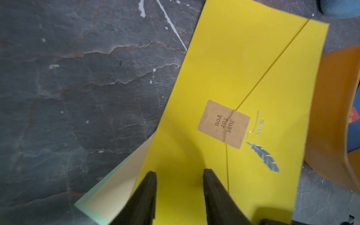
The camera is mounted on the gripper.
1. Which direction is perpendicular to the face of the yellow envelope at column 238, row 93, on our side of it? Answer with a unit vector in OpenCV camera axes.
[0.05, -0.07, -1.00]
